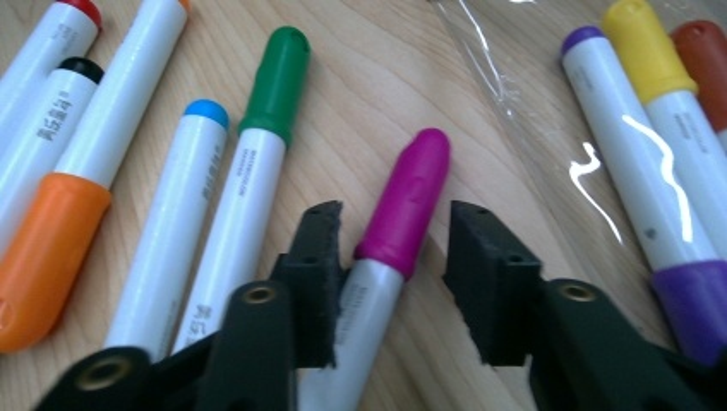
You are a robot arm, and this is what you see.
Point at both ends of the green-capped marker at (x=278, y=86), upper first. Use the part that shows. (x=293, y=28) and (x=264, y=140)
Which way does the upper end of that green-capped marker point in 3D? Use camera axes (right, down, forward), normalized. [0.10, -0.90, 0.43]
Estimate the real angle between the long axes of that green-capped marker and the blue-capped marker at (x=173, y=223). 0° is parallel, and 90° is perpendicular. 2 degrees.
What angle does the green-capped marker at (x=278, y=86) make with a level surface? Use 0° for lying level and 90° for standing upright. 2 degrees.
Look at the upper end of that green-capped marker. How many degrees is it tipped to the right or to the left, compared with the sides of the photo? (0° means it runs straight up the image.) To the right by 15 degrees.
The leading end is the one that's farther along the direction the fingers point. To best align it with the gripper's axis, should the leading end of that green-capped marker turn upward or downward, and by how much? Turn it downward by 46 degrees.
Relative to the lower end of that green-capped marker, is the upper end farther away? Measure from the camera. Yes.
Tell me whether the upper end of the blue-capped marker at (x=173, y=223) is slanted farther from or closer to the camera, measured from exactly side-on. Farther from the camera.
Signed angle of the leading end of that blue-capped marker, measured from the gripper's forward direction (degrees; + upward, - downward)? 49
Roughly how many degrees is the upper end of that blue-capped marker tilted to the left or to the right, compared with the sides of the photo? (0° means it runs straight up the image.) To the right by 17 degrees.
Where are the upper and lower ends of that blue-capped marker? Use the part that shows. (x=211, y=101) and (x=132, y=358)
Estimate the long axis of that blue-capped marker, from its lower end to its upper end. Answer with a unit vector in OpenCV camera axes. [0.09, -0.91, 0.40]
